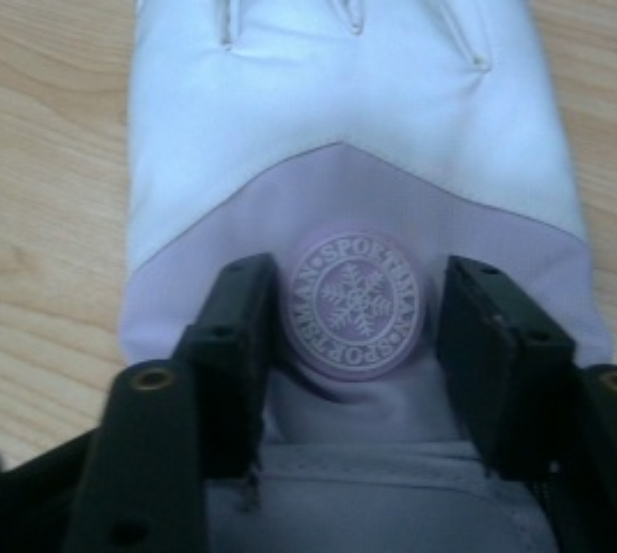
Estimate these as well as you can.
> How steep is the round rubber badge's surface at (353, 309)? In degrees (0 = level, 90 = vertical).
17 degrees
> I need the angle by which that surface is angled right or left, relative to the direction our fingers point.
0 degrees
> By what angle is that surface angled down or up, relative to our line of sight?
5 degrees up
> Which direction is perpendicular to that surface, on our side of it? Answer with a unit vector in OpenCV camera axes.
x=0.01, y=-0.15, z=-0.99
